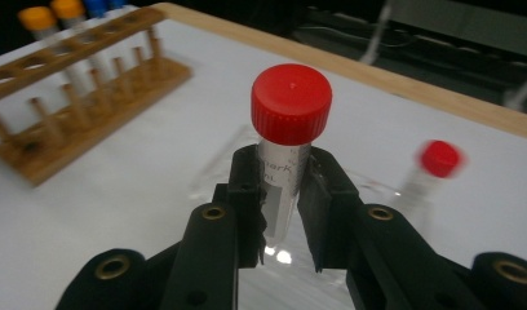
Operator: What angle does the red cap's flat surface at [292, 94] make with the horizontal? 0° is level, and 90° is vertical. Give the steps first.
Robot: Normal (right, down, forward): x=-0.01, y=-0.54, z=-0.84
Up: x=0.07, y=-0.66, z=-0.74
Result: 10°
